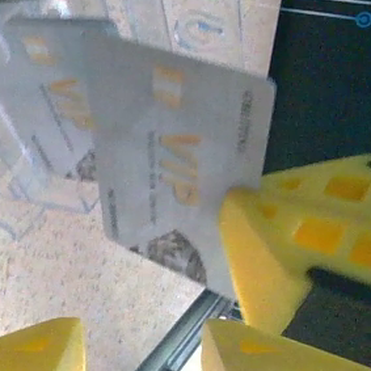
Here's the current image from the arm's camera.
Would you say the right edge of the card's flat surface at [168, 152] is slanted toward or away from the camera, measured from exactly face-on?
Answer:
Toward
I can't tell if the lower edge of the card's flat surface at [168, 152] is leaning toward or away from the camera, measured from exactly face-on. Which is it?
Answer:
Away
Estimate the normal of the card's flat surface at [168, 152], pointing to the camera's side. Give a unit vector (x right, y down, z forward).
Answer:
x=-0.47, y=0.60, z=-0.64
